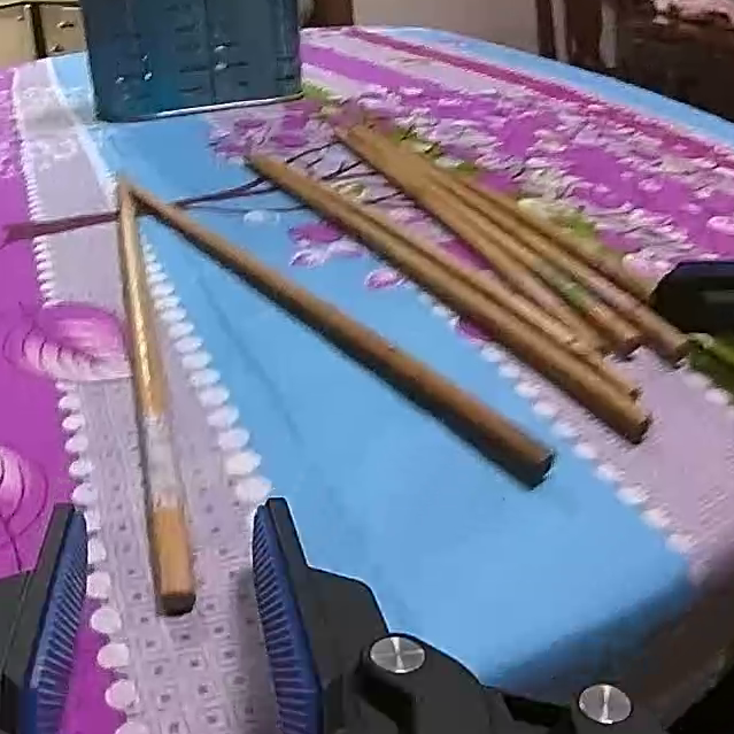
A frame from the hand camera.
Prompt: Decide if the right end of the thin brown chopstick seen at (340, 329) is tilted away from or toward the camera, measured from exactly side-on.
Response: toward

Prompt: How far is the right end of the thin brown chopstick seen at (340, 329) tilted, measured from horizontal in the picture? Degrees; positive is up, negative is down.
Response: -34

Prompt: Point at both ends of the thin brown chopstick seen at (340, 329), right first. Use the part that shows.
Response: (546, 473) and (127, 191)

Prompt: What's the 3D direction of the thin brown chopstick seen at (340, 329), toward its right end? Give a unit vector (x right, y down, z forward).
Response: [0.65, 0.45, -0.61]

